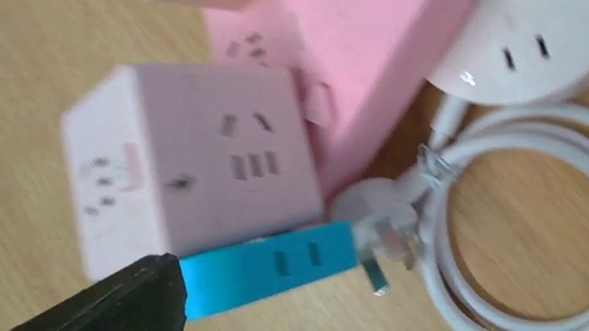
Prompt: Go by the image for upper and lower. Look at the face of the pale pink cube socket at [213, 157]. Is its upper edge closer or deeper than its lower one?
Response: deeper

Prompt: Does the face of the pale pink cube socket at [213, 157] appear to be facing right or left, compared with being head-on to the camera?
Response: right

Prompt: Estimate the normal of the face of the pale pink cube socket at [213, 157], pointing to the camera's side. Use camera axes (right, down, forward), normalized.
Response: (0.58, -0.22, -0.79)

